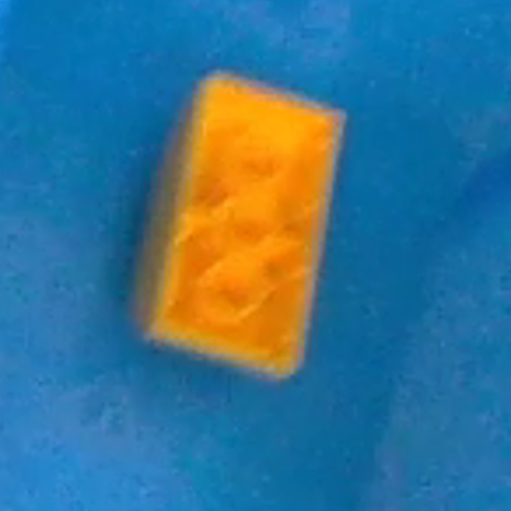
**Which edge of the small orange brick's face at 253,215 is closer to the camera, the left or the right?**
Left.

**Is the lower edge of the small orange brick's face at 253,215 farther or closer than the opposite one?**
Closer.

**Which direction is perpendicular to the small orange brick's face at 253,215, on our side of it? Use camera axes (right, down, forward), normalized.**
[0.42, -0.35, -0.84]

